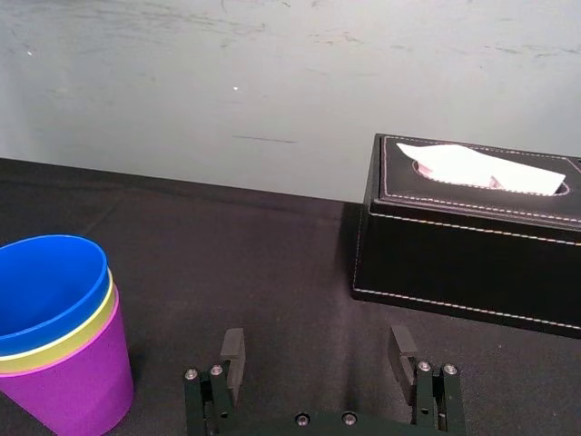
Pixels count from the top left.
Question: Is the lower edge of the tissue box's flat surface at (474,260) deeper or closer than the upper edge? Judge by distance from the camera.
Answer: Deeper.

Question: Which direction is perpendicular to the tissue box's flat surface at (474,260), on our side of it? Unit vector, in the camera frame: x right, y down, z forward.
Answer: x=-0.20, y=0.56, z=-0.81

